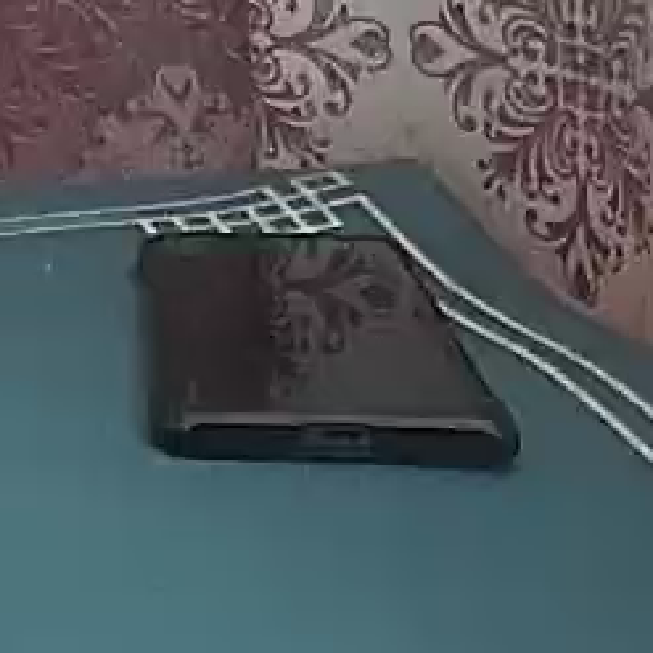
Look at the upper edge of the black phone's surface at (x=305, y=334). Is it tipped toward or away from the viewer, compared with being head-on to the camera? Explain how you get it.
Normal (right, down, forward): (0.02, -0.95, -0.30)
Result: away
